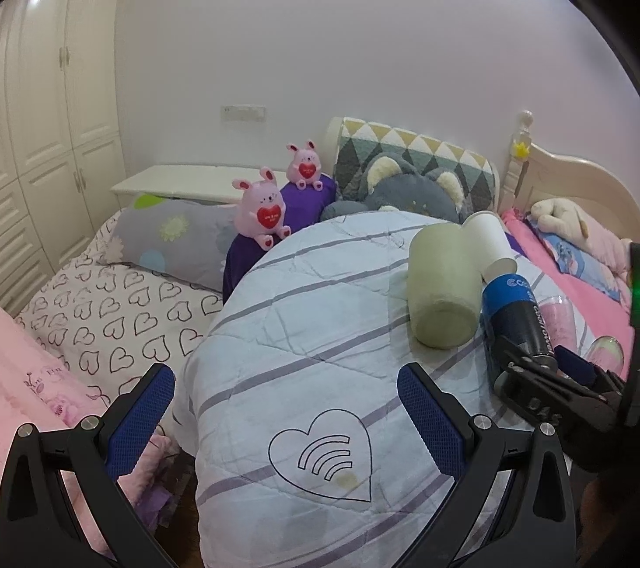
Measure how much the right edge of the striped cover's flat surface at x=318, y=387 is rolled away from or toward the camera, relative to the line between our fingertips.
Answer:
Away from the camera by 2°
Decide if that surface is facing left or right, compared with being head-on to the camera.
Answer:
Right
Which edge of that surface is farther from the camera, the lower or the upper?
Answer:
The upper edge
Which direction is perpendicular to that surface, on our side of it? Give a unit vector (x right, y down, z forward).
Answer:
x=0.13, y=-0.76, z=-0.64
